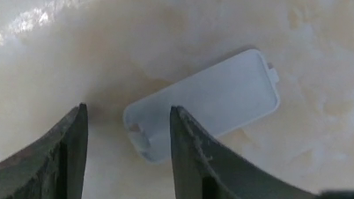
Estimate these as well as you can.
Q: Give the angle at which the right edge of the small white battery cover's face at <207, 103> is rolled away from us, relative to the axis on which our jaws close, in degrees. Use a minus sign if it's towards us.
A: 2
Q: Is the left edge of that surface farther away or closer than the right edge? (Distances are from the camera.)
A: closer
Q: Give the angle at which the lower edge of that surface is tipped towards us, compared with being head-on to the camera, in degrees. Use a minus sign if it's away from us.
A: -18
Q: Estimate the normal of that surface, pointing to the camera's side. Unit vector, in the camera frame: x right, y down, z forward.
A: (0.14, 0.30, -0.94)
